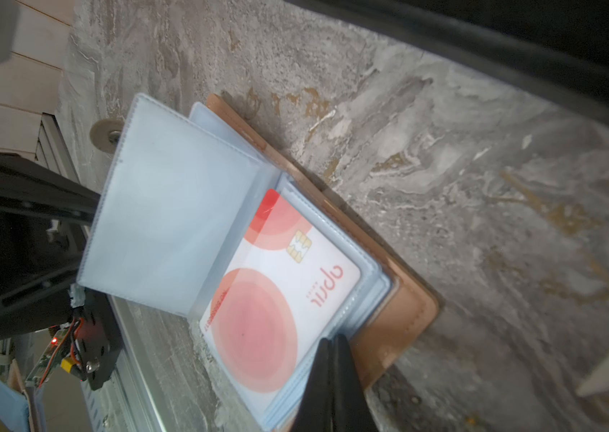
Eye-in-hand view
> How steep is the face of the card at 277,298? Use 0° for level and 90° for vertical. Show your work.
Normal (right, down, forward): (-0.59, 0.00, -0.81)
Up: (-0.61, 0.00, -0.79)
Result: 2°
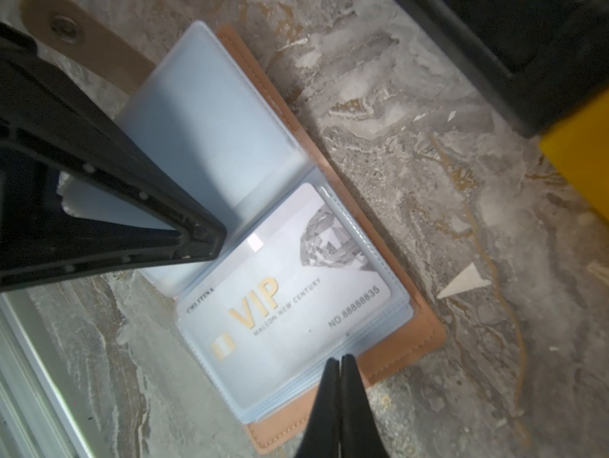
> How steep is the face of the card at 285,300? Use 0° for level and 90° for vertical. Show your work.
Normal (right, down, forward): (-0.32, 0.05, -0.95)
Up: (-0.38, 0.05, -0.92)
Result: 3°
